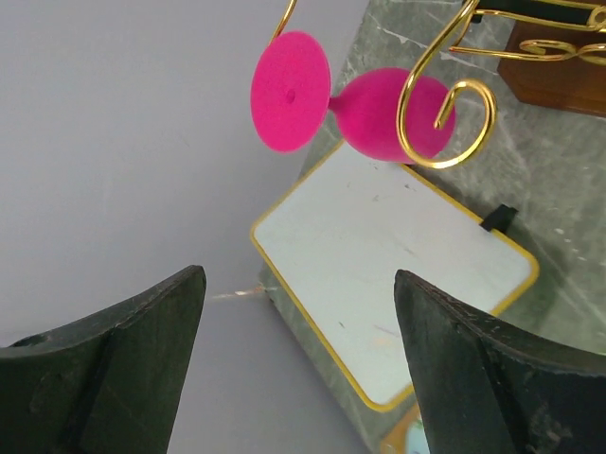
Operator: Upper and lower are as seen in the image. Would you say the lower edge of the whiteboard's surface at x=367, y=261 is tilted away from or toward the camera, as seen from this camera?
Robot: Toward.
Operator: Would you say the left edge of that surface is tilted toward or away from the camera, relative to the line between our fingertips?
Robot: Away.
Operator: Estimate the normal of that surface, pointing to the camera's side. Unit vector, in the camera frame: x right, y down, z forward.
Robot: (-0.46, -0.44, -0.77)
